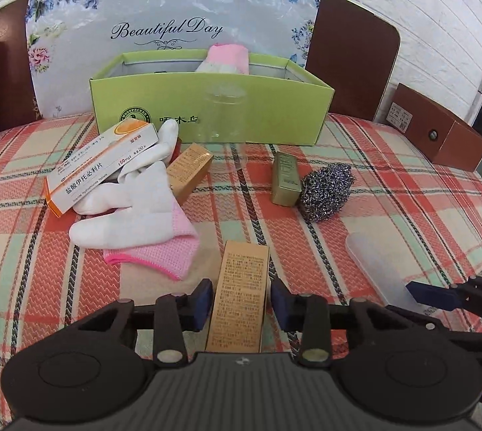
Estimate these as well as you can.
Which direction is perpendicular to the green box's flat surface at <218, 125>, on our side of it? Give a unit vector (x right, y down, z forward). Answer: [0.19, 0.76, -0.62]
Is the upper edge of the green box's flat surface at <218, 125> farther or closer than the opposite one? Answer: closer
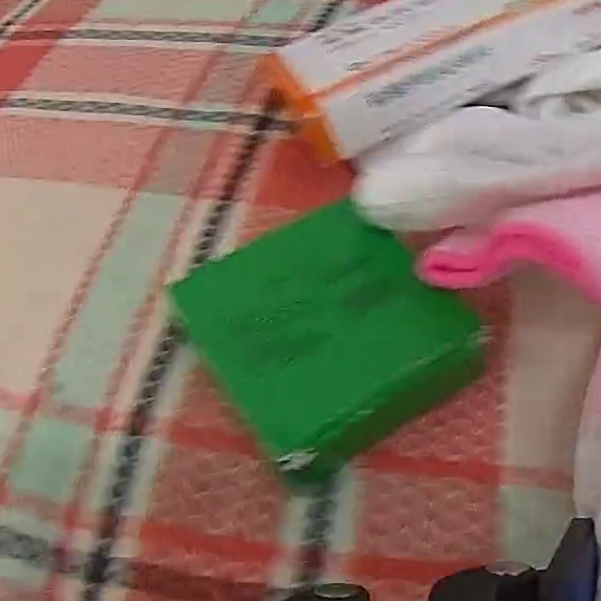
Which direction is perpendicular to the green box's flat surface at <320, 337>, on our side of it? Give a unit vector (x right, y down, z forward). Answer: [-0.13, -0.63, -0.77]
